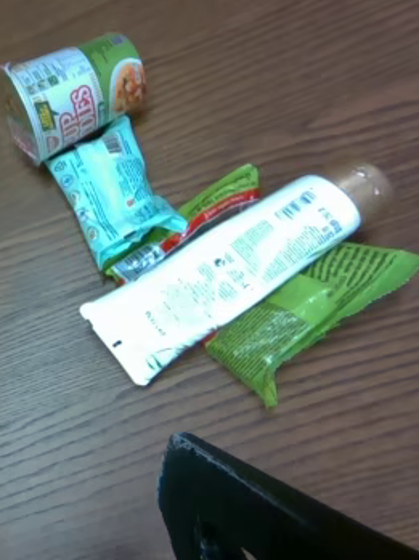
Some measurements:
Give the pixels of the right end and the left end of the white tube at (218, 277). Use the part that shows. (349, 188) and (110, 351)
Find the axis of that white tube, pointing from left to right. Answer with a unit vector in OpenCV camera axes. (0.78, -0.61, 0.11)
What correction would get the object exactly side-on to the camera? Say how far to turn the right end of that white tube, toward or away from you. turn it toward me by 7 deg
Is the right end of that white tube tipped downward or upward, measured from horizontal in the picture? up
